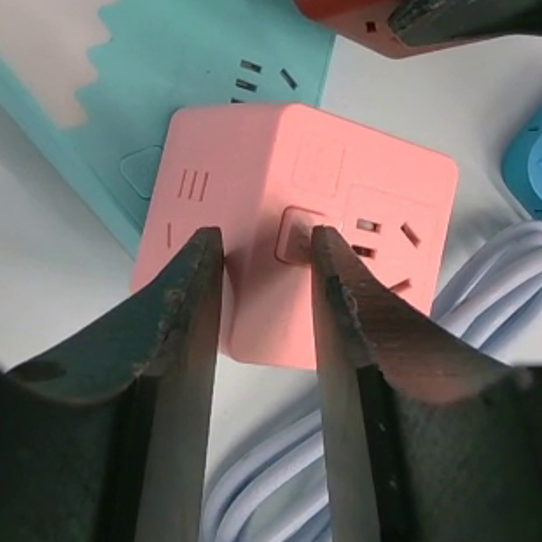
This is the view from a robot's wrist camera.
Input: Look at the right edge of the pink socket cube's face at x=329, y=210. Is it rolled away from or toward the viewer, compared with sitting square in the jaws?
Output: Away from the viewer
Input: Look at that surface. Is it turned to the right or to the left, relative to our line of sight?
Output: To the right
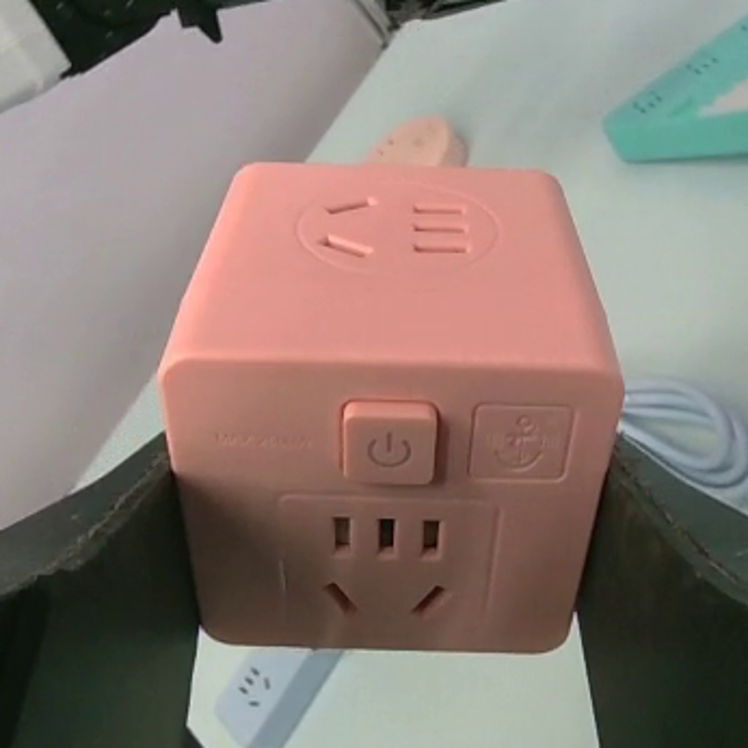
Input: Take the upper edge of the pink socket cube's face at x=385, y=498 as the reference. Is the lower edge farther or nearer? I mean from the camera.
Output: Farther
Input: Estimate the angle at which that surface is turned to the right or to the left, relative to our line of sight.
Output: 3 degrees to the left
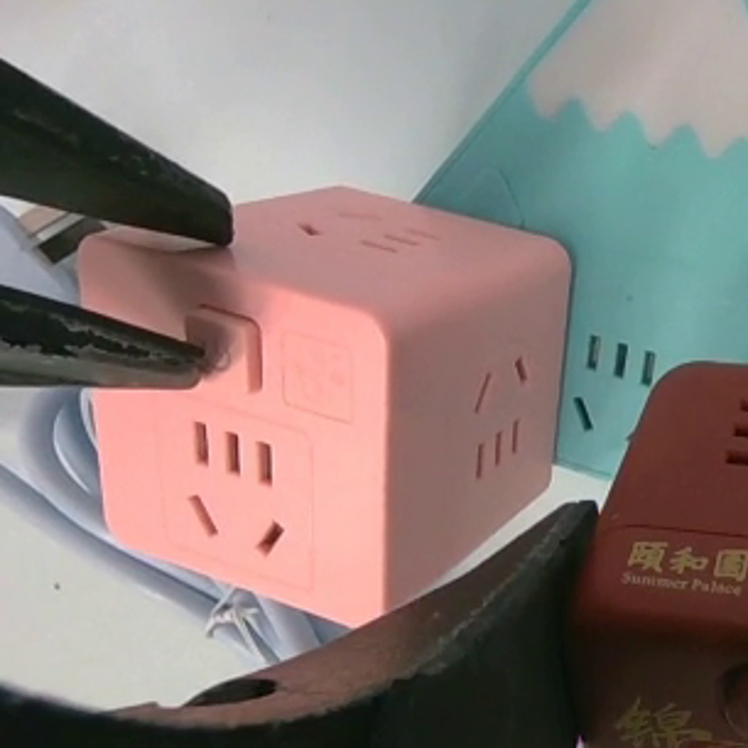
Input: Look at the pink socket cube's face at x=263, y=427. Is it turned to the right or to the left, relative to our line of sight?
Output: To the left
